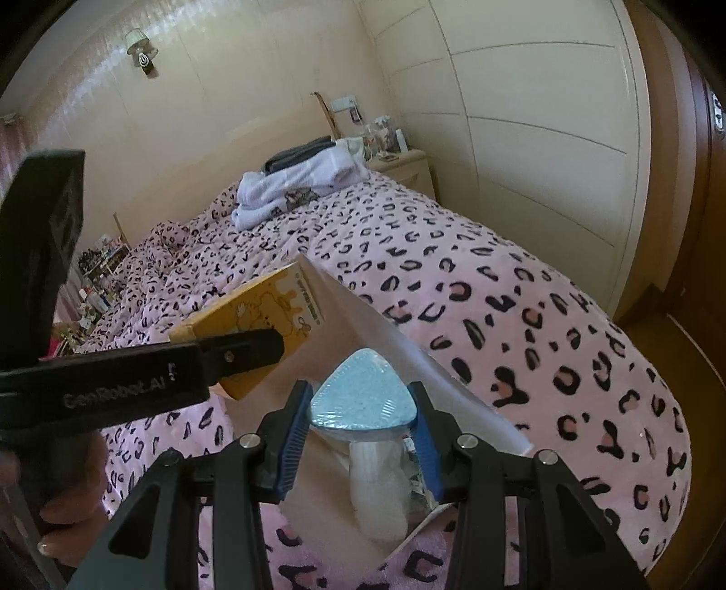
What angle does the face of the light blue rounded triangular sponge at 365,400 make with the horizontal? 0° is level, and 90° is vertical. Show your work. Normal (right, down, forward): [-0.17, -0.76, -0.63]
Up: [-0.27, -0.68, -0.68]
Result: 8 degrees.
